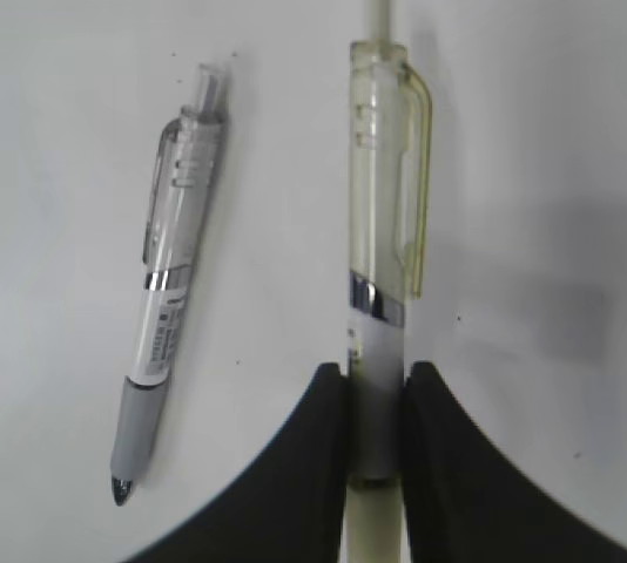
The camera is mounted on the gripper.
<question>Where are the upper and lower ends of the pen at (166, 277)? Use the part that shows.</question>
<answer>(202, 64) and (125, 505)</answer>
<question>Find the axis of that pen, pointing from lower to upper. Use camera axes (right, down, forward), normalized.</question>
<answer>[0.24, -0.87, -0.43]</answer>
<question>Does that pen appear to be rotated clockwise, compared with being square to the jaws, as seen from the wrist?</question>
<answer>Yes</answer>
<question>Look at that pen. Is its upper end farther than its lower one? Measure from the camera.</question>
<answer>No</answer>
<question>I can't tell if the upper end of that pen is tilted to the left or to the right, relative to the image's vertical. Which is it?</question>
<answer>To the right</answer>
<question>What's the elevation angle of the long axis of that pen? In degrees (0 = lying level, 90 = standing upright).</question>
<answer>1 degree</answer>
